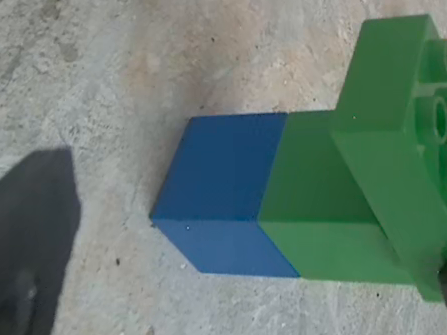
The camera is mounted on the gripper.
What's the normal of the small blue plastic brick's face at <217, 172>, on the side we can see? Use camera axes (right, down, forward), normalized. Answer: [-0.48, -0.51, -0.71]
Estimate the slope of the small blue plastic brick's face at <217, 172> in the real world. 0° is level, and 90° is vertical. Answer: 89°
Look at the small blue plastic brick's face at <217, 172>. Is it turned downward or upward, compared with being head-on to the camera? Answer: up
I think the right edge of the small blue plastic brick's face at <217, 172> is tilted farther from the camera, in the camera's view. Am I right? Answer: no
